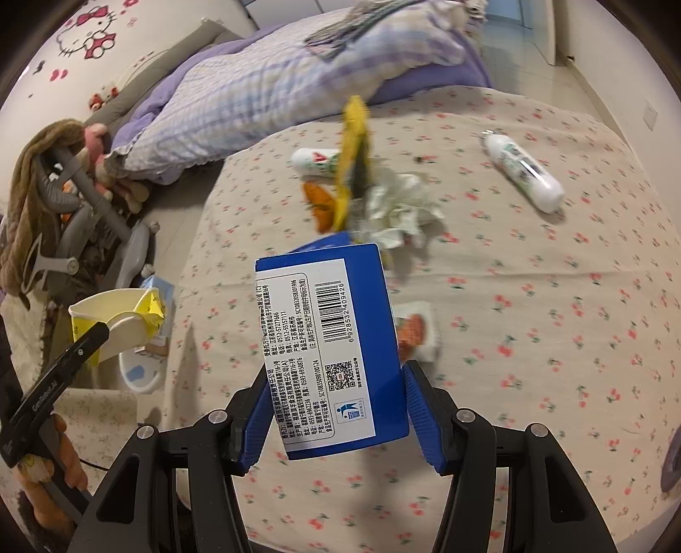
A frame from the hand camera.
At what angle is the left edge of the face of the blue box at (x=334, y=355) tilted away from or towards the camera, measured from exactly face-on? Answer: 5° towards.
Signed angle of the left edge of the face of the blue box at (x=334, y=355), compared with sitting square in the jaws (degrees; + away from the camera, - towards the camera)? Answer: -6
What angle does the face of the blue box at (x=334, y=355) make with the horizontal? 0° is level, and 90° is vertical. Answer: 28°.
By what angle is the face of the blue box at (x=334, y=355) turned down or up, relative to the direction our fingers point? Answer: 24° up.
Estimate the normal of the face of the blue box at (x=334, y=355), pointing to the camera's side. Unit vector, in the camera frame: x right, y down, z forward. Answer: x=0.11, y=-0.25, z=-0.96
